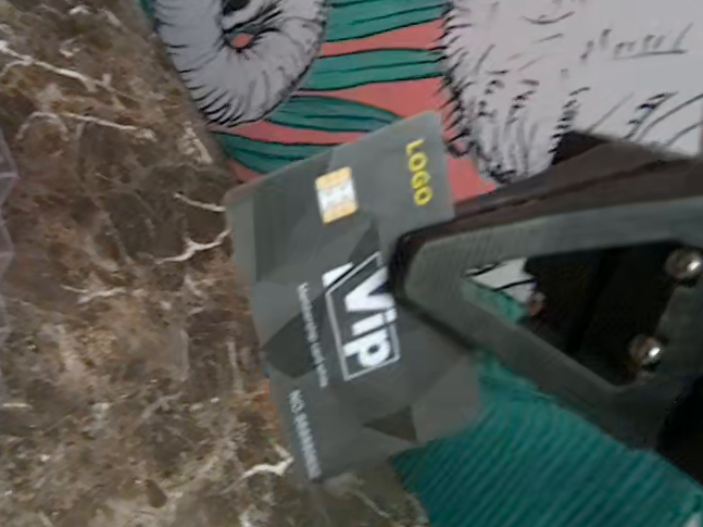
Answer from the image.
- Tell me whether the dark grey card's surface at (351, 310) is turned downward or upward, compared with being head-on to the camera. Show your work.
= Normal (right, down, forward): (0.37, 0.28, -0.89)
Result: Down.
